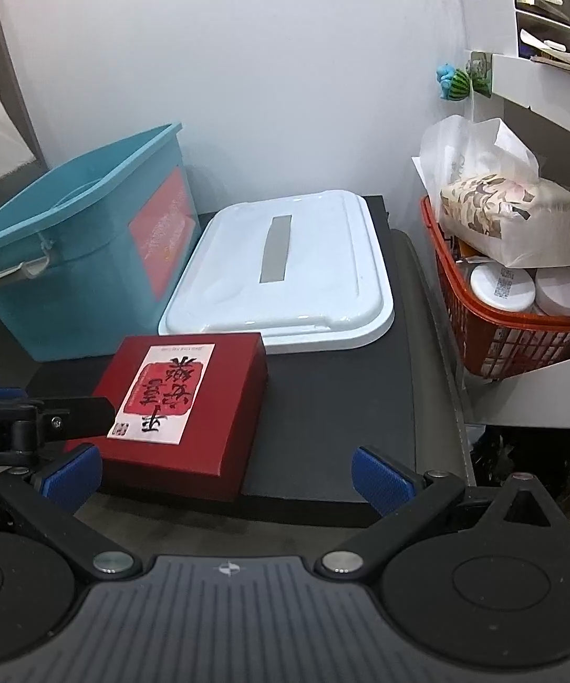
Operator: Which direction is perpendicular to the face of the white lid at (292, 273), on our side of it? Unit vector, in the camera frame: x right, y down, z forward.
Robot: [-0.17, -0.73, -0.66]
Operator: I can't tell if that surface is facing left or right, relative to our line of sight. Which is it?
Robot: Left.
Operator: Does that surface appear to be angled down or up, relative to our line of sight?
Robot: Up.
